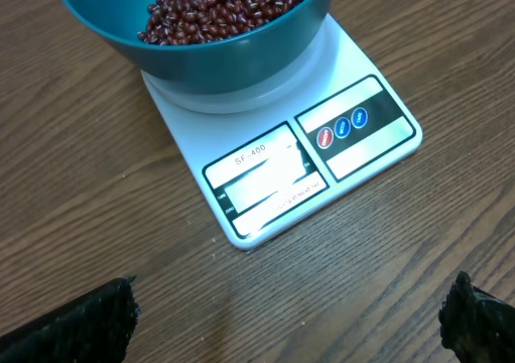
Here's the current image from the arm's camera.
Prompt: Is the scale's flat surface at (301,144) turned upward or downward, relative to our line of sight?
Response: up

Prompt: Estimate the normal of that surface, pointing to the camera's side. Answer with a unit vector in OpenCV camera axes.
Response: [-0.12, -0.27, -0.96]

